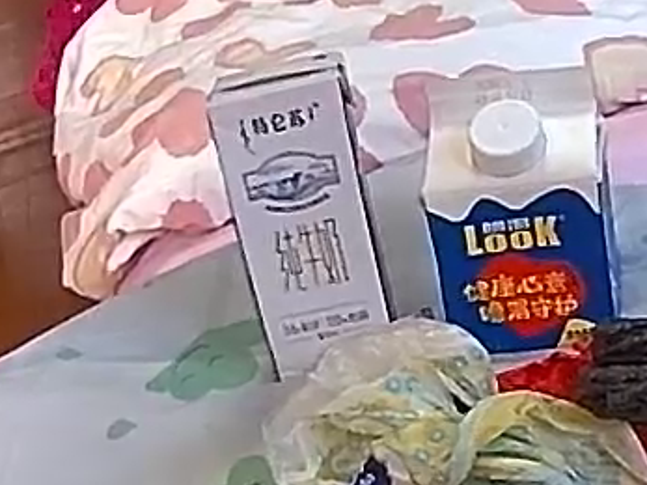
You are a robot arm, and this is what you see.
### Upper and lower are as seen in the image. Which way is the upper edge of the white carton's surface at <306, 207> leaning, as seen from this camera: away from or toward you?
Toward me

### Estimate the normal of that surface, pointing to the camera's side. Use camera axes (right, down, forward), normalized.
[-0.04, 0.40, -0.92]

